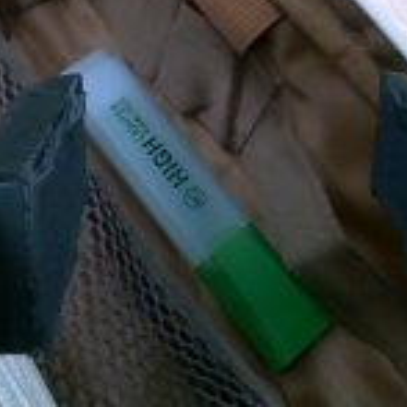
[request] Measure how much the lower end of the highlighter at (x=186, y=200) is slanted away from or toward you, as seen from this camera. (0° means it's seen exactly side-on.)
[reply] Toward me by 8 deg.
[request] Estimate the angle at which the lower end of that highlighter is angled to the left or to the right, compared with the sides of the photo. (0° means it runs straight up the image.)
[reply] To the right by 37 deg.
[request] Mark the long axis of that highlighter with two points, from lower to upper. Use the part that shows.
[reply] (x=302, y=353) and (x=80, y=60)
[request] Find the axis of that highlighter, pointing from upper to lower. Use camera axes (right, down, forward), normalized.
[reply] (0.61, 0.78, -0.11)
